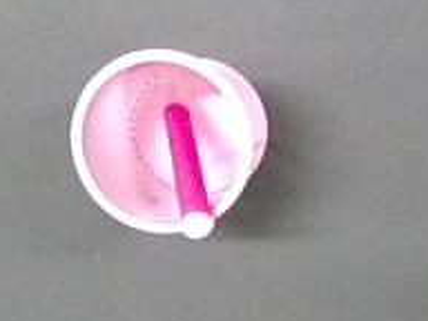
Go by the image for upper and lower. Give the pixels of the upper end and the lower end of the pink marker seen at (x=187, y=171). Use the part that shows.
(x=174, y=103) and (x=200, y=237)
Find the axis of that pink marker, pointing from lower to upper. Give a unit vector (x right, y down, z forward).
[-0.14, -0.63, 0.77]
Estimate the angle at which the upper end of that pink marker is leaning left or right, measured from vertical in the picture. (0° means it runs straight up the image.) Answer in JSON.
{"direction": "left", "degrees": 11}
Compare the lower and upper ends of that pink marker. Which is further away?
The upper end
